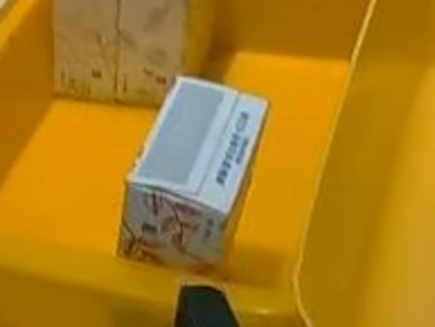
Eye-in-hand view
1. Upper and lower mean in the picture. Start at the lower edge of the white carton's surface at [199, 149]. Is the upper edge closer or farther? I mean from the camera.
farther
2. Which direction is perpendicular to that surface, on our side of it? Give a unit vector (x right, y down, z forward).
x=0.17, y=-0.69, z=-0.70
